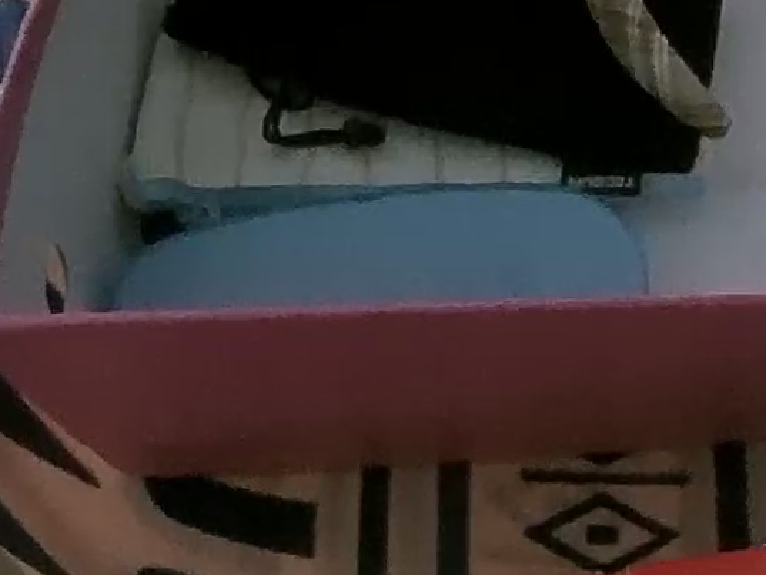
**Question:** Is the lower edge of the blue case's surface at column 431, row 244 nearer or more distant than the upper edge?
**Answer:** nearer

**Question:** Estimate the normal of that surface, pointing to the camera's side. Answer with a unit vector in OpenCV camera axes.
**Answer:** [-0.02, -0.46, -0.89]

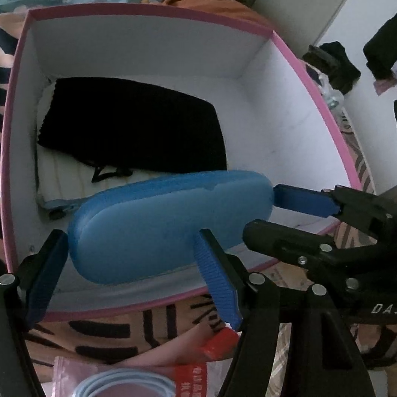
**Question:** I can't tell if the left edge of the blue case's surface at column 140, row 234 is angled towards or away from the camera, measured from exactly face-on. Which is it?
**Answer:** towards the camera

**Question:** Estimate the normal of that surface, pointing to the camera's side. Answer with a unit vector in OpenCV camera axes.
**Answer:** [0.55, 0.18, -0.81]

